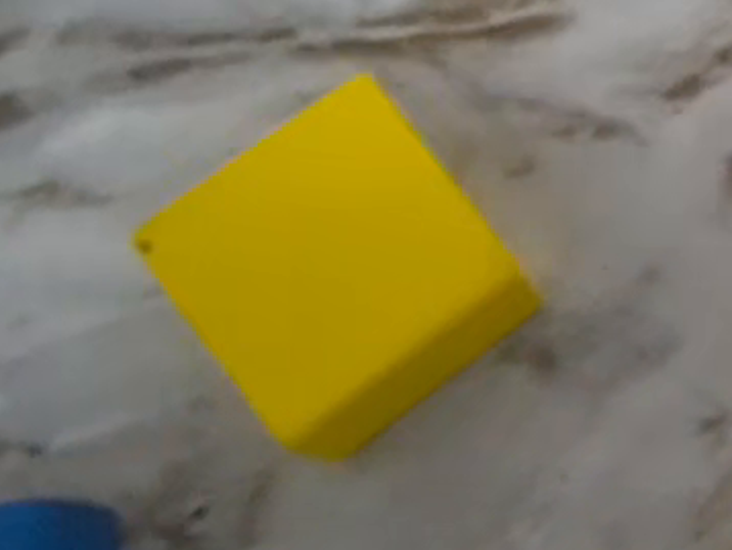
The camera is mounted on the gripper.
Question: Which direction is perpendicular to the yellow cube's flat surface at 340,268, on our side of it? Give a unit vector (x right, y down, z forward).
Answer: x=-0.33, y=-0.23, z=-0.92

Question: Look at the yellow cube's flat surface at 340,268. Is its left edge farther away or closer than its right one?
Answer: Farther away

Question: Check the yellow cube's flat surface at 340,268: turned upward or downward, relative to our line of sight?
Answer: Upward

